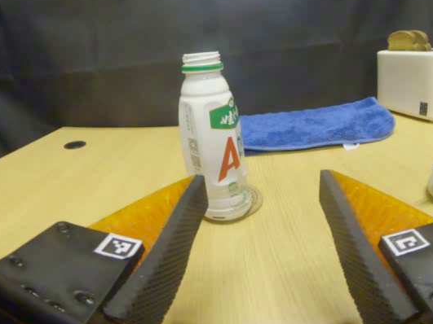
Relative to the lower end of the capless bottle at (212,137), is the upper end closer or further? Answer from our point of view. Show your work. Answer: Ends: upper (196,52); lower (234,221)
Axis, lower to upper (right, down, forward): x=-0.18, y=-0.90, z=-0.40
Result: Closer
